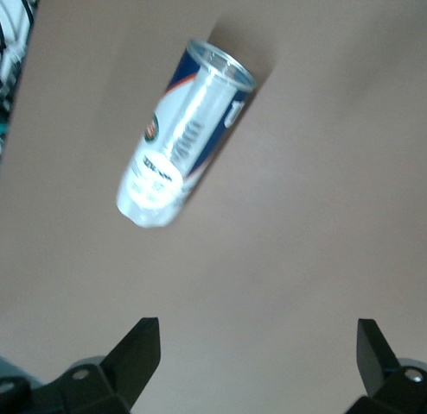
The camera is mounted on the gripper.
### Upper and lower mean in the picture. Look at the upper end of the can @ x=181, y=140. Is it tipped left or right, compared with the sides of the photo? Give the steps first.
Ends: upper x=226, y=53; lower x=138, y=225
Result: Right.

